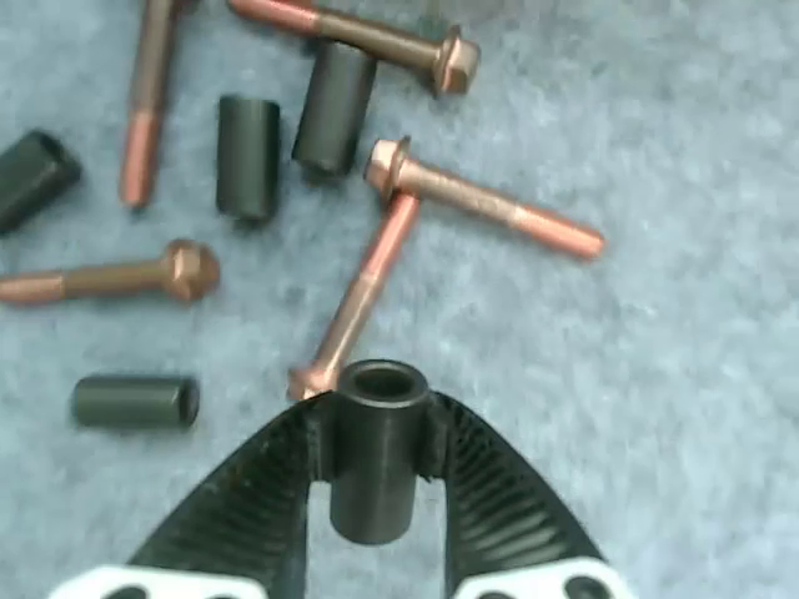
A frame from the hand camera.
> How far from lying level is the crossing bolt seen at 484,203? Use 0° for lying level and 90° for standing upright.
1 degree
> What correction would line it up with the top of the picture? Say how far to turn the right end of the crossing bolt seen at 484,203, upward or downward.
turn it 21 degrees upward
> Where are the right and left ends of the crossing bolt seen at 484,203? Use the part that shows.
602,248 and 369,159
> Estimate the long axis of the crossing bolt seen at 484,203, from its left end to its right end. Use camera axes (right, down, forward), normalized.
[0.94, 0.35, 0.01]
